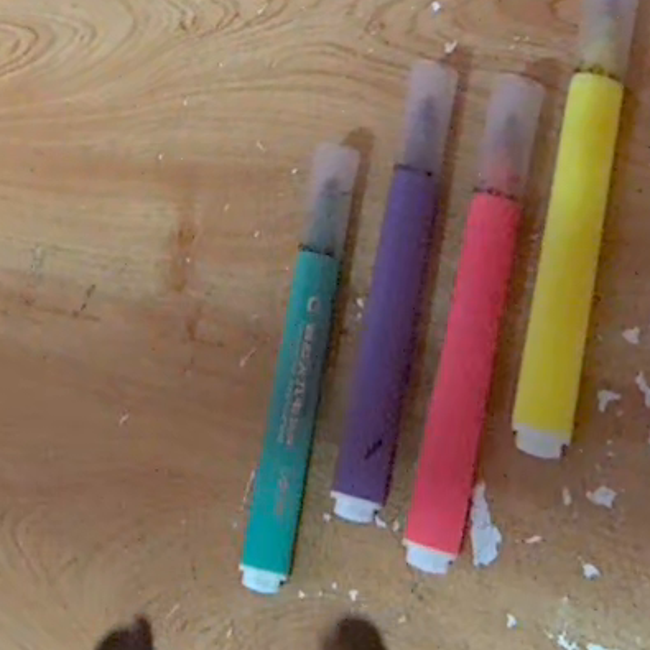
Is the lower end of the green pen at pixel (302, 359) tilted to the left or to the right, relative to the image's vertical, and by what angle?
10 deg to the left

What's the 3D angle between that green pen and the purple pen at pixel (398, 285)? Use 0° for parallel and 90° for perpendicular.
3 deg

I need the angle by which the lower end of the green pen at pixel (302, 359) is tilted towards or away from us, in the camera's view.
6 deg towards us

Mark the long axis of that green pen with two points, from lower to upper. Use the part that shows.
(260, 593) and (341, 144)

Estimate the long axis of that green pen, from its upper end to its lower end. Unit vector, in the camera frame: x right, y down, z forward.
[-0.19, 0.97, -0.14]

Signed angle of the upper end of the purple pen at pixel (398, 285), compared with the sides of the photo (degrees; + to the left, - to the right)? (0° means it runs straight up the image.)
-11

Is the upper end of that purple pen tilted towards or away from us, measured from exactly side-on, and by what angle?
8 deg away from us

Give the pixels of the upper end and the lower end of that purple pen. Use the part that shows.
(439, 62) and (353, 522)

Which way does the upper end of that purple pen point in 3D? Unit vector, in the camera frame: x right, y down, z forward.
[0.22, -0.97, 0.09]

